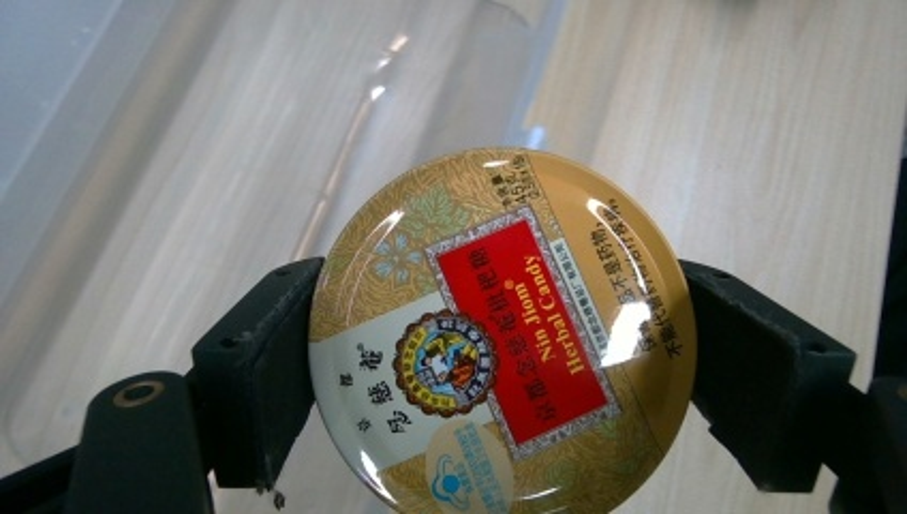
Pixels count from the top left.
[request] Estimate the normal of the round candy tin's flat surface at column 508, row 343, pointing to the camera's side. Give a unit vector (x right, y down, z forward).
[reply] (0.00, -0.07, -1.00)
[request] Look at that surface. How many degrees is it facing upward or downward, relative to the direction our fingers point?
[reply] 22 degrees up.
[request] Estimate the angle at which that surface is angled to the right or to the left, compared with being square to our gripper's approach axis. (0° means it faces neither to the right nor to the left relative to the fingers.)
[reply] 0 degrees.
